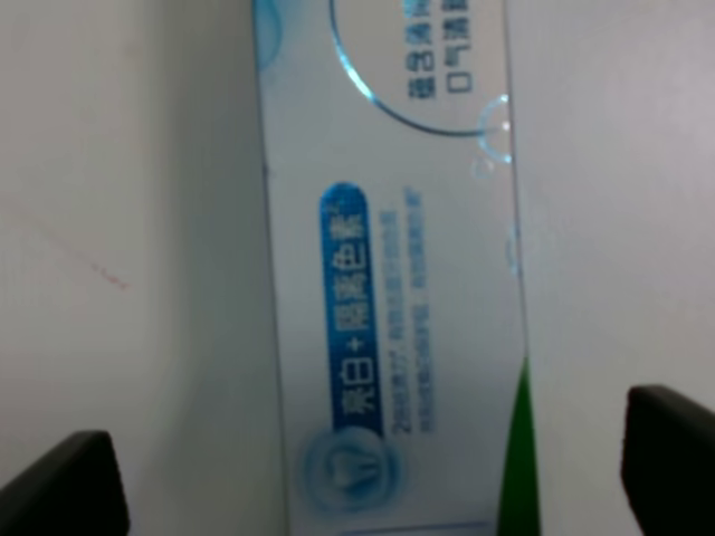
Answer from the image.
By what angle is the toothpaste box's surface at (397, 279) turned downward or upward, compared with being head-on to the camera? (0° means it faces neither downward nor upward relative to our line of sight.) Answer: 3 deg downward
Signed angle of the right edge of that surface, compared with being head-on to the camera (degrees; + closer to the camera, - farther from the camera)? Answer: -4
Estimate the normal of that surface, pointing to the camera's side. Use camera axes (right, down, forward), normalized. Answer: [0.01, 0.03, -1.00]
